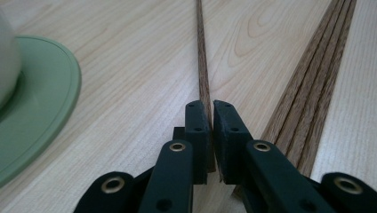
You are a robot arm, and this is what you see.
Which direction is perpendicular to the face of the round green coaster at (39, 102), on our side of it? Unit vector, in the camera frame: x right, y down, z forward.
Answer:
[-0.02, -0.57, -0.82]
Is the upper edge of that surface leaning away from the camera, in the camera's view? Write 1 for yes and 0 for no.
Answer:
1
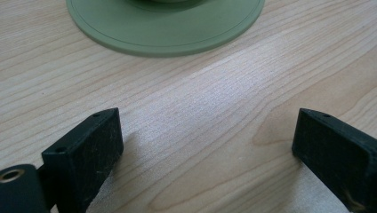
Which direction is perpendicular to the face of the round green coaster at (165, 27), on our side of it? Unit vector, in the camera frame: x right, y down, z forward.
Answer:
[0.00, -0.45, -0.89]
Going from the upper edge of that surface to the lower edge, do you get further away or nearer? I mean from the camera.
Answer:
Nearer.
